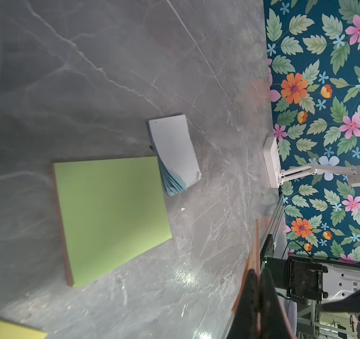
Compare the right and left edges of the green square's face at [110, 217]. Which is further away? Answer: The right edge.
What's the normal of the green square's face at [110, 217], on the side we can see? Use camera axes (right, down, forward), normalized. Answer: (0.74, 0.00, -0.67)
